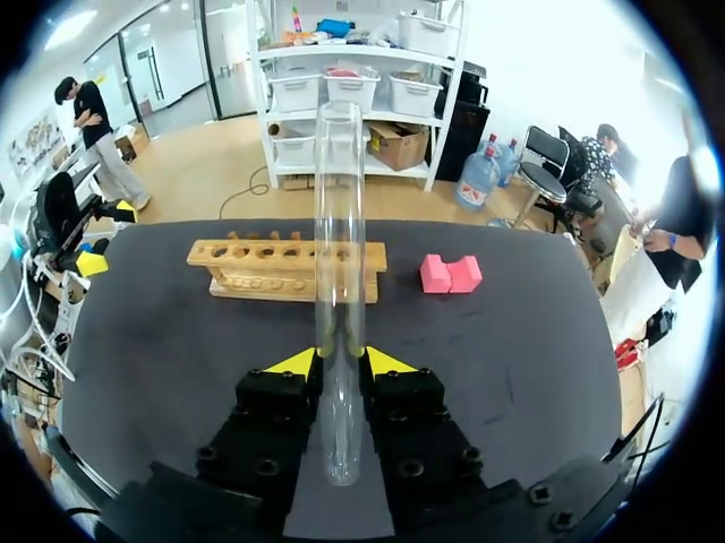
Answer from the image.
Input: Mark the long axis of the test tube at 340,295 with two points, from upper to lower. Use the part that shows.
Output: 339,102 and 344,485
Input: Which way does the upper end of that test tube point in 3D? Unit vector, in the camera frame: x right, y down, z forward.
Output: x=-0.01, y=-1.00, z=0.01
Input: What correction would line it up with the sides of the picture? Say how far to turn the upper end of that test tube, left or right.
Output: turn it 1 deg right
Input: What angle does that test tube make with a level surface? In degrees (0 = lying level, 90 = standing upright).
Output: 32 deg
